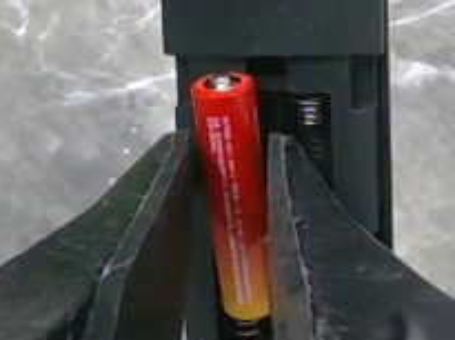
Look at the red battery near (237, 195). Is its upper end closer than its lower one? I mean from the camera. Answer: yes
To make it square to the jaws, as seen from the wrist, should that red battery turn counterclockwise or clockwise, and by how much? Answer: turn it 7° clockwise
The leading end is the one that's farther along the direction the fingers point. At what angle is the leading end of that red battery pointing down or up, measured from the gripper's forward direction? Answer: 56° up
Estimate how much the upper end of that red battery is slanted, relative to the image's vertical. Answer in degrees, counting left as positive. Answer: 7
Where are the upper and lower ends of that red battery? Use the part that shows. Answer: (222, 72) and (252, 322)
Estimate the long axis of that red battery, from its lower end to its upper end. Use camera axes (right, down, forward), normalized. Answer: [-0.11, -0.91, -0.39]
